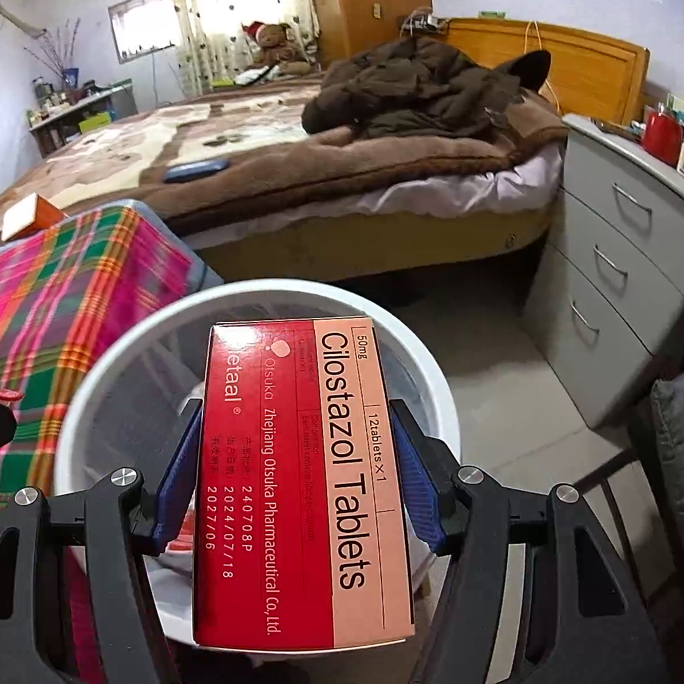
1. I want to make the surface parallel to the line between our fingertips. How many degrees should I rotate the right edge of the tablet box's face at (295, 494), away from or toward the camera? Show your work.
Normal (right, down, forward): (0.07, -0.59, -0.80)
Line between the fingertips: (0.99, 0.00, 0.15)
Result: turn it away from the camera by 3°
